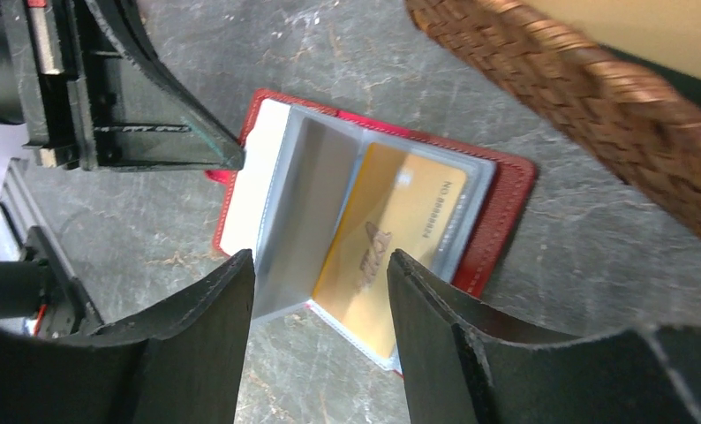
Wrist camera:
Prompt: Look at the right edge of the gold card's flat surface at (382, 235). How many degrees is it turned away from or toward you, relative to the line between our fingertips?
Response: 40 degrees toward me.

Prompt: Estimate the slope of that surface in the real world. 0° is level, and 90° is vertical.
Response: 4 degrees.

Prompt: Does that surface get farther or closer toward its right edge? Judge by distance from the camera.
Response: Closer.

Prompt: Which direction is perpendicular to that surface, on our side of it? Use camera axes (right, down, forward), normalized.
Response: (-0.59, -0.06, -0.81)

